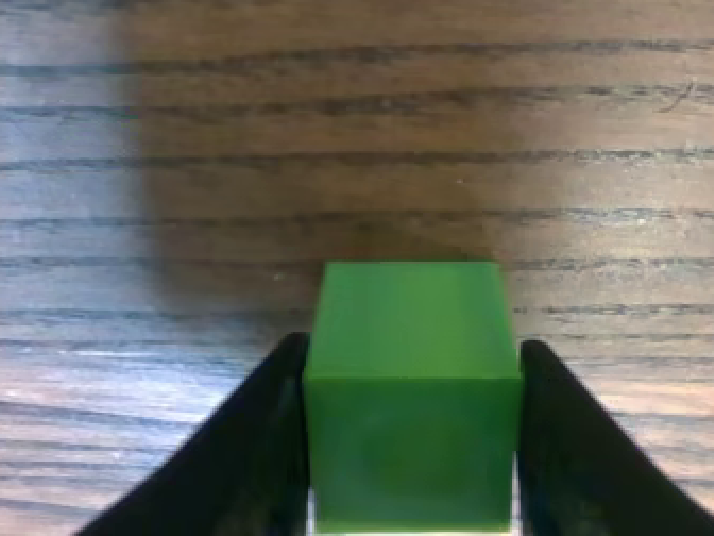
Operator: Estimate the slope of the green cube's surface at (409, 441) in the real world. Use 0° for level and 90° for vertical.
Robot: 5°.
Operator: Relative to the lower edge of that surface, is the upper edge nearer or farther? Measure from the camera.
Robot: Nearer.
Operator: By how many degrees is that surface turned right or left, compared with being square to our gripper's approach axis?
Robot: 1° right.
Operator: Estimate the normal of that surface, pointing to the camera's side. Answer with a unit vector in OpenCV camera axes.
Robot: [-0.07, 0.40, -0.92]
